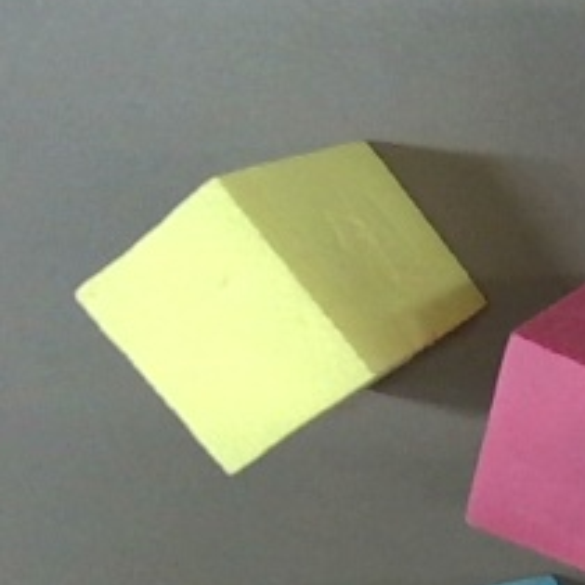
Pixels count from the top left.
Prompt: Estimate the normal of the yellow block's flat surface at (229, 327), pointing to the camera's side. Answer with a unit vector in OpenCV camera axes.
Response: (-0.57, 0.30, -0.76)

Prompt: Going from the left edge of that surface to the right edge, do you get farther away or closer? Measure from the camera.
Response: closer

